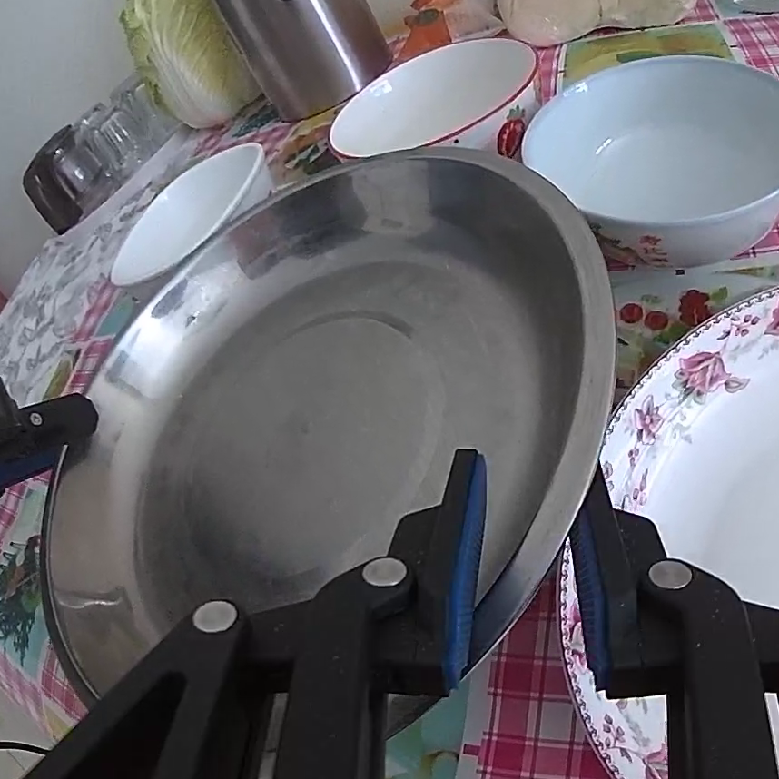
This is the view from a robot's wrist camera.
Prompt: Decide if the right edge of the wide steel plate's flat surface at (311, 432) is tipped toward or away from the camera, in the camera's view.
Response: toward the camera

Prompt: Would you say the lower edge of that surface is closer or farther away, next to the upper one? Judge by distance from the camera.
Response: closer

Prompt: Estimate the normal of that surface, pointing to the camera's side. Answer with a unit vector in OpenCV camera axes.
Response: [-0.41, -0.48, -0.78]

